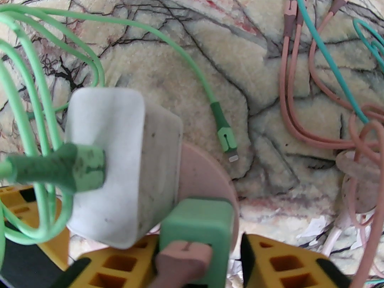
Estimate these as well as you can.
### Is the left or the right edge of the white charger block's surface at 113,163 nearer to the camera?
The right edge

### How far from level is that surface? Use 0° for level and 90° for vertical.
2 degrees

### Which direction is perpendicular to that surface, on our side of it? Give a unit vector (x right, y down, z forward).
x=-0.14, y=-0.01, z=-0.99

